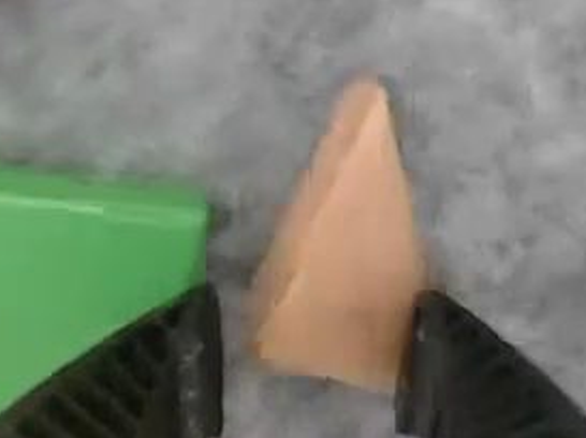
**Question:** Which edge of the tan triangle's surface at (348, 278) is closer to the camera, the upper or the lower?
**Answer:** the upper edge

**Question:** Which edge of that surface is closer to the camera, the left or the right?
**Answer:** the left edge

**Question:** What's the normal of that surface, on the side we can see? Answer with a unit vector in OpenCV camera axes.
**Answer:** (0.33, 0.47, -0.82)

